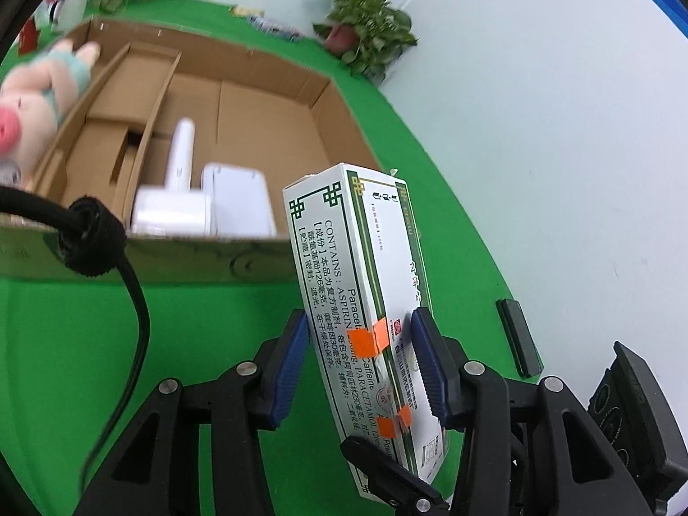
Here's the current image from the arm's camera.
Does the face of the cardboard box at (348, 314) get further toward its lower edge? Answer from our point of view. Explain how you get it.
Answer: Normal (right, down, forward): (-0.56, 0.11, -0.82)
Result: yes
